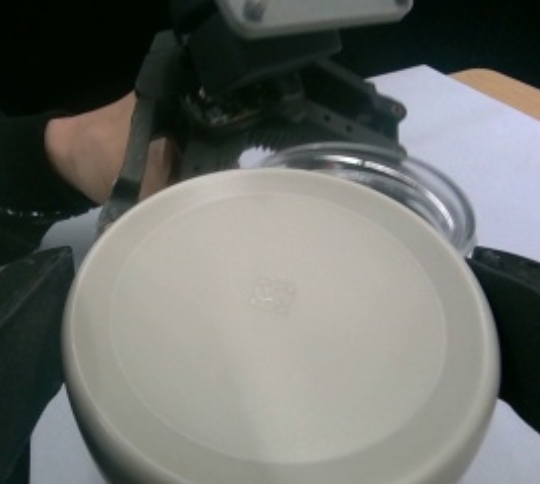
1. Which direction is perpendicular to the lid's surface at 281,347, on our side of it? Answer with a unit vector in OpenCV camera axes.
[0.06, -0.64, -0.76]
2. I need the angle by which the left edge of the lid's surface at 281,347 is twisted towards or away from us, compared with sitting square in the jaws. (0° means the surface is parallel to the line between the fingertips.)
away by 1 deg
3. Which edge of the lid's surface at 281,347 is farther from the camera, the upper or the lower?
upper
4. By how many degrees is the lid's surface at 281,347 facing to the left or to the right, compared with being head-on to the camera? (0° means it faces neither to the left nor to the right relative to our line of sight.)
right by 5 deg
